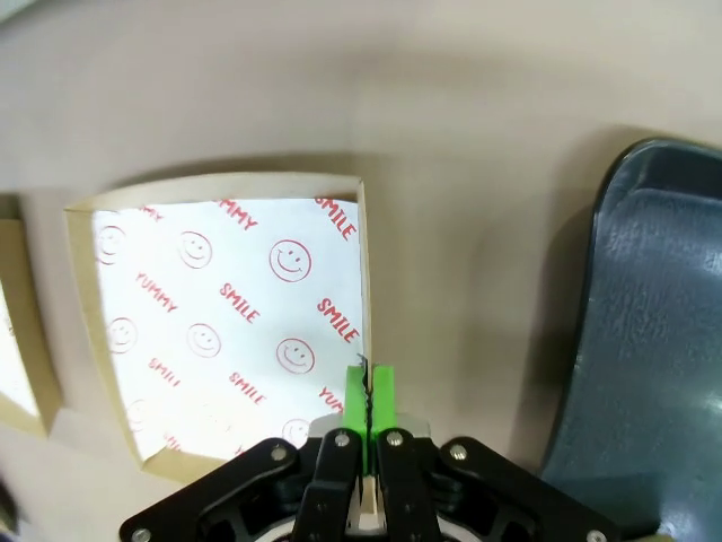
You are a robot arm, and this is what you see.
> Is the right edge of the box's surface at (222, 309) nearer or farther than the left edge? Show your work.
Normal (right, down, forward): x=-0.12, y=0.28, z=-0.95
Result: nearer
